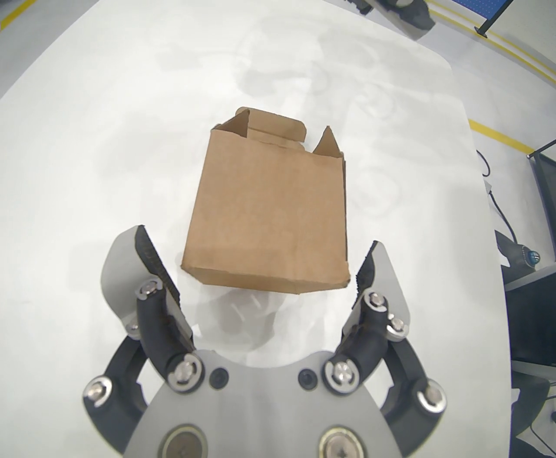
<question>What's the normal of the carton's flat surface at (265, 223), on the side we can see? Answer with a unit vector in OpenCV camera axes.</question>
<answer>x=0.24, y=-0.35, z=-0.91</answer>
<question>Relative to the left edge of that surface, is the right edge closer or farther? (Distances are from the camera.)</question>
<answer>Farther.</answer>
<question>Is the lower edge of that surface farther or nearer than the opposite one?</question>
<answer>Nearer.</answer>
